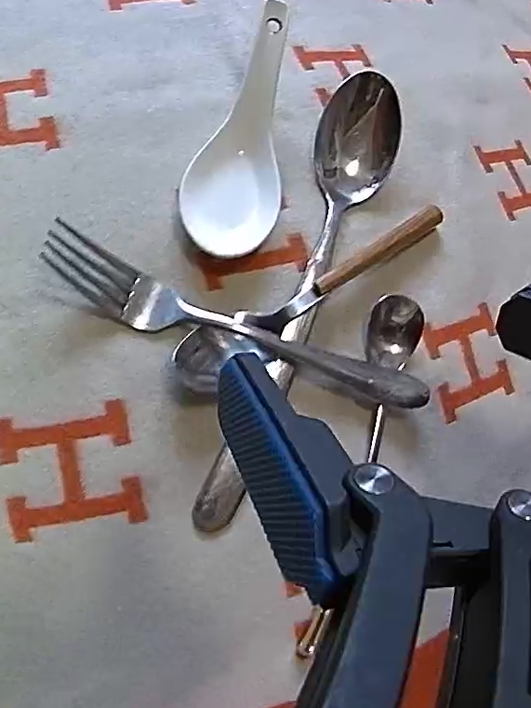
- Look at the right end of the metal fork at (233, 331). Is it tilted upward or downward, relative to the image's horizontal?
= Down.
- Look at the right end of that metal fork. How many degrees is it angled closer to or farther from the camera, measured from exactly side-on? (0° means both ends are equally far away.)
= Farther by 8 deg.
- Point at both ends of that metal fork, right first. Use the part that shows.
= (428, 400) and (37, 257)
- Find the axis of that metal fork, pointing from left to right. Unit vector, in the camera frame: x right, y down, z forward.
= (0.92, 0.34, 0.19)
